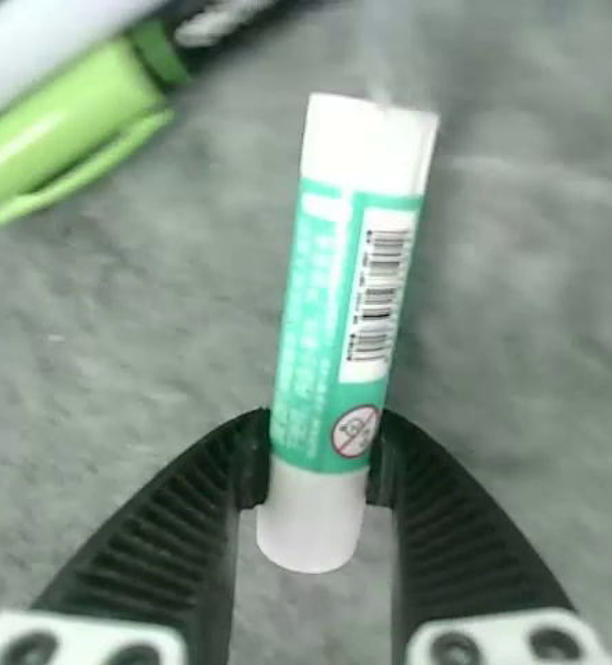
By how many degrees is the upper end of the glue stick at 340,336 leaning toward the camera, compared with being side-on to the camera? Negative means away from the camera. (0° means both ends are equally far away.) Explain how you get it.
Ends: upper 374,101; lower 305,572
Axis, lower to upper (right, down, forward): [0.11, -0.91, -0.39]
Result: 26
